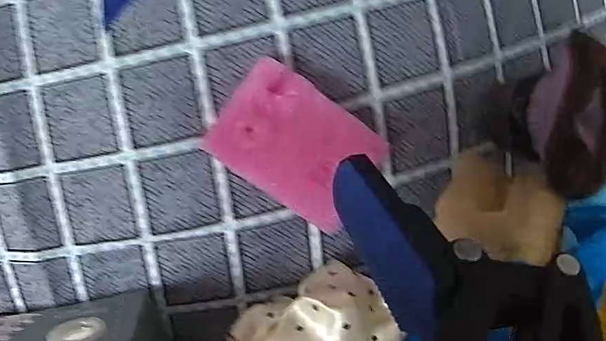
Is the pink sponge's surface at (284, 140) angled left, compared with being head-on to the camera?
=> No.
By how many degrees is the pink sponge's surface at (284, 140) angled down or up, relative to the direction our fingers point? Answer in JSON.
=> {"direction": "up", "degrees": 20}
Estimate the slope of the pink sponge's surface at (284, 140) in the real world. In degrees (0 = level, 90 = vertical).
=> 2°.
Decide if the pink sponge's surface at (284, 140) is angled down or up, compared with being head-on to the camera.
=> Down.
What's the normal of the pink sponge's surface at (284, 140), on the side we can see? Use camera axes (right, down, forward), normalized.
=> x=0.20, y=0.22, z=-0.95
